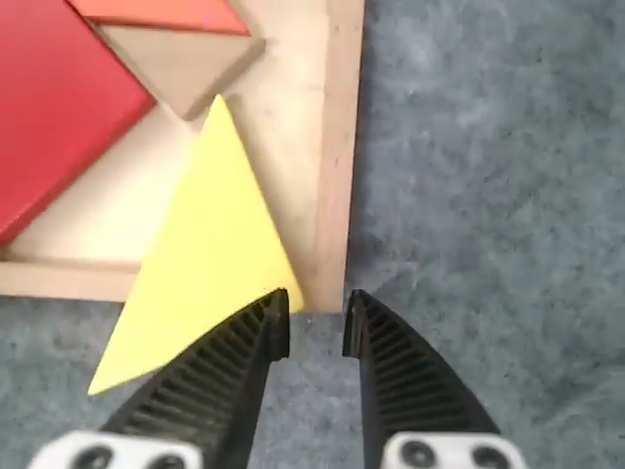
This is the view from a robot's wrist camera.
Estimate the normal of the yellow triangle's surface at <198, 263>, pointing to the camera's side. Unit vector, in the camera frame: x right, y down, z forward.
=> (0.01, 0.09, -1.00)
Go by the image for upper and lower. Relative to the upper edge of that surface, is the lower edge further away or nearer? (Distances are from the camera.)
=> Further away.
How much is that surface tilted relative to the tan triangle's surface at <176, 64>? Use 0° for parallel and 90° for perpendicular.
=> 3°.
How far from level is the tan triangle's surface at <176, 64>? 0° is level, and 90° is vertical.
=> 4°.
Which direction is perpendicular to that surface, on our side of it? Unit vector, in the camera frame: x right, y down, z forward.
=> (-0.05, 0.12, -0.99)
